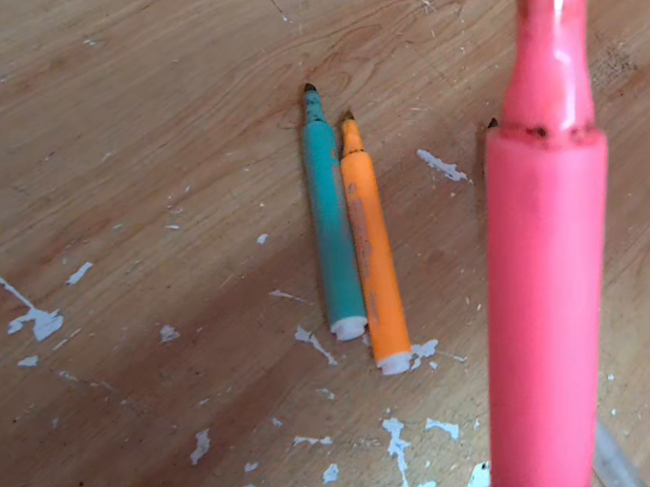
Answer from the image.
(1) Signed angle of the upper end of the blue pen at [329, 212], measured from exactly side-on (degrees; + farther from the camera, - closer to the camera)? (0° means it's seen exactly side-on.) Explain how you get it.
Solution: Ends: upper [309, 83]; lower [350, 339]
Axis, lower to upper (right, down, forward): [-0.15, -0.92, 0.37]
Result: 25
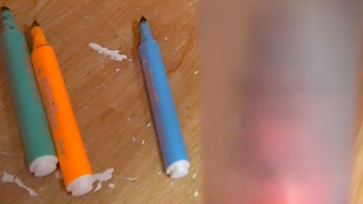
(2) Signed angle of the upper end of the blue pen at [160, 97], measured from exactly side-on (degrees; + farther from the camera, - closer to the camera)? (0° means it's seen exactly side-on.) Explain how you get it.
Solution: Ends: upper [141, 18]; lower [180, 177]
Axis, lower to upper (right, down, forward): [-0.25, -0.84, 0.48]
Result: 31
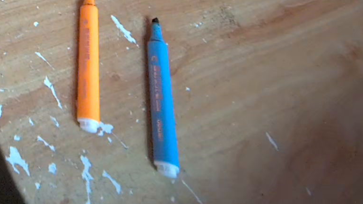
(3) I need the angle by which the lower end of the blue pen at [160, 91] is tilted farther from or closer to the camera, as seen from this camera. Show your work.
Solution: Ends: lower [167, 177]; upper [154, 18]
Axis, upper to lower (right, down, forward): [-0.04, 0.93, -0.36]
Result: Closer by 23 deg
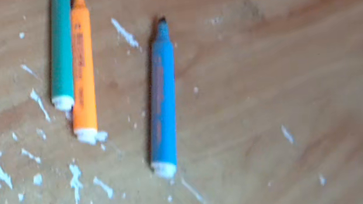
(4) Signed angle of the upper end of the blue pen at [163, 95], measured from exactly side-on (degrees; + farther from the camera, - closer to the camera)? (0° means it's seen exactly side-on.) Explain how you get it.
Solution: Ends: upper [162, 18]; lower [164, 178]
Axis, lower to upper (right, down, forward): [0.02, -0.91, 0.42]
Result: 26
